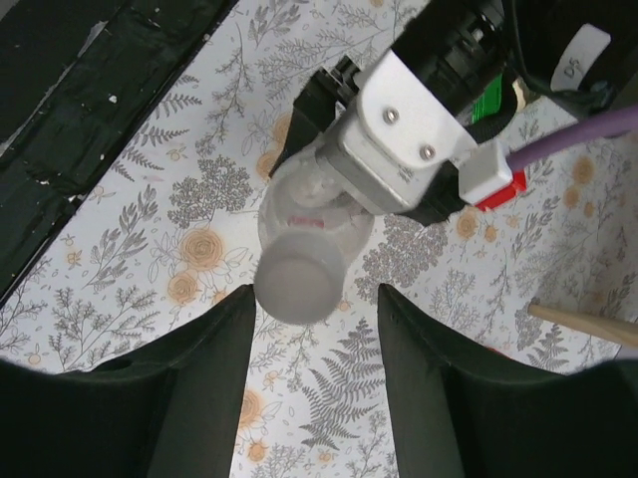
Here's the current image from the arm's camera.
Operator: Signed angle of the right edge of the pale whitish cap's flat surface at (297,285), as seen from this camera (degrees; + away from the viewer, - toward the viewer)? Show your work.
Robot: Normal (right, down, forward): (-0.05, 0.30, -0.95)
Result: -7
